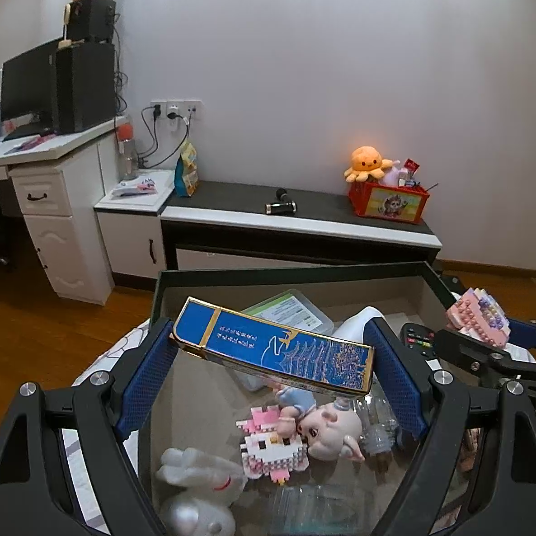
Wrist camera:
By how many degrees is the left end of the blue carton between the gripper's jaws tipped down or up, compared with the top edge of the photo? 17 degrees up.
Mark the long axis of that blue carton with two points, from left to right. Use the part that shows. (177, 316) and (373, 378)
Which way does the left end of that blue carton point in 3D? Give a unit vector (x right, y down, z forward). x=-0.95, y=-0.31, z=0.07
